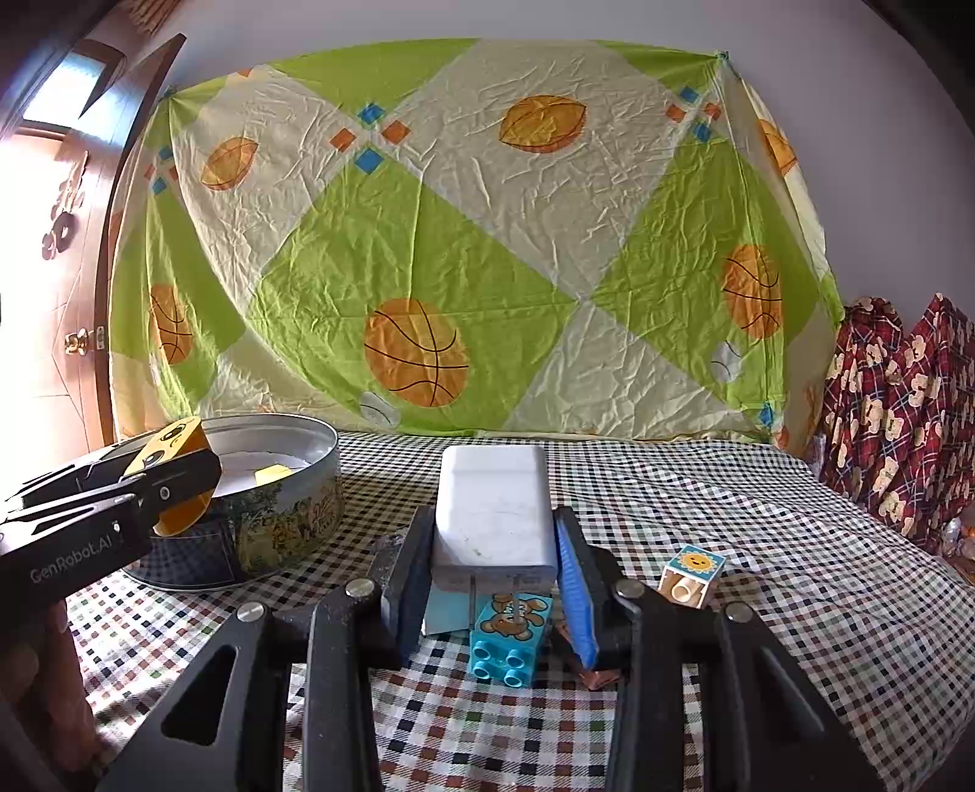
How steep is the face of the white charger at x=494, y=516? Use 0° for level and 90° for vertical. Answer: 32°
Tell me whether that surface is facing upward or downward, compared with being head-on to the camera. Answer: up
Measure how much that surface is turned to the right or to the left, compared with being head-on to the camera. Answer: 0°
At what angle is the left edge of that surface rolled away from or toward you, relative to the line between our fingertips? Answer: 1° away
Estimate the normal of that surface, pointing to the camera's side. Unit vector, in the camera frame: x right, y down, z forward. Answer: (-0.02, -0.75, -0.66)
